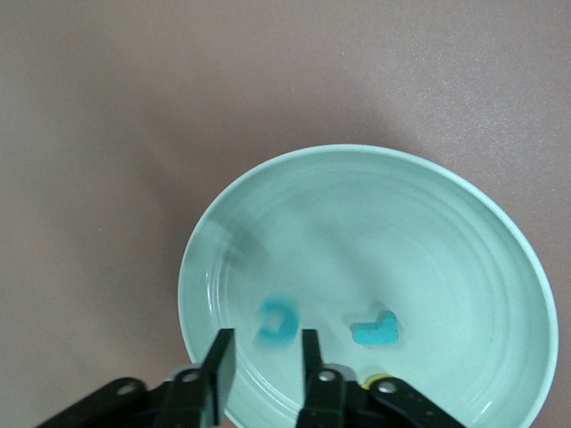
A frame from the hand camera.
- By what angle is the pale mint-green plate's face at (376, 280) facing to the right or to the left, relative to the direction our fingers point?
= Left by 16 degrees.
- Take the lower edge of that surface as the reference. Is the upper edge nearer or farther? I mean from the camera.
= Nearer.
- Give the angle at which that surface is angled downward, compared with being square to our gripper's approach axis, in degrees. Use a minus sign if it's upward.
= 8
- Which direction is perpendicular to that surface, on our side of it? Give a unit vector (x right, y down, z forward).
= x=-0.28, y=0.20, z=-0.94
